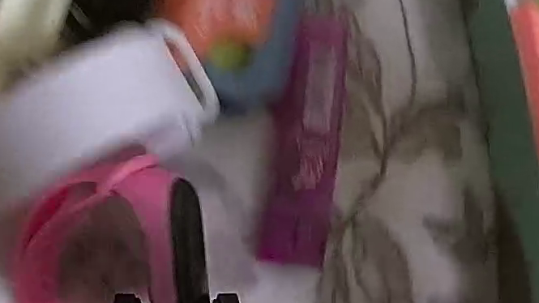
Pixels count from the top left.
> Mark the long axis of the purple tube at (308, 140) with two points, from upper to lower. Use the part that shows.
(324, 16) and (285, 264)
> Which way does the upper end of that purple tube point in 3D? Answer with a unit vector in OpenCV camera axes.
x=0.18, y=-0.95, z=0.25
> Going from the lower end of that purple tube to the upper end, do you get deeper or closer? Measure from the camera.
deeper
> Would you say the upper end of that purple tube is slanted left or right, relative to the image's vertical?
right
